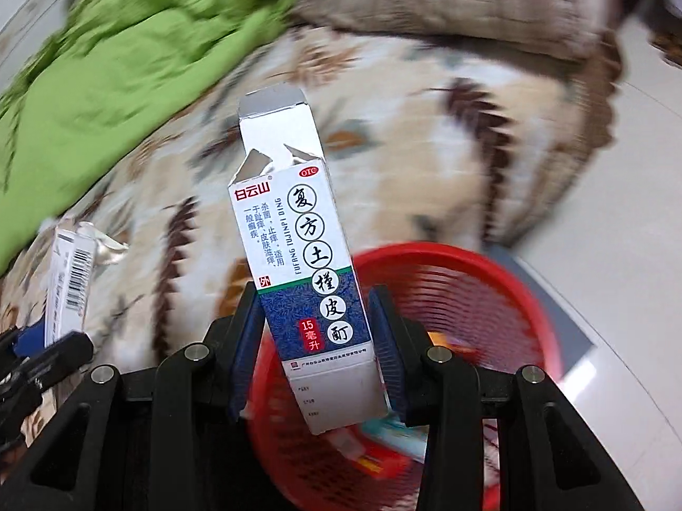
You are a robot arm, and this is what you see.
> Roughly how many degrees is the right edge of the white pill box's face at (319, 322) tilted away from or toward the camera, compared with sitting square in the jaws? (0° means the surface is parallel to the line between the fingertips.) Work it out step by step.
Normal (right, down, forward): x=0.10, y=0.16, z=-0.98
Line between the fingertips: x=1.00, y=0.00, z=0.08
Result: 1° away.
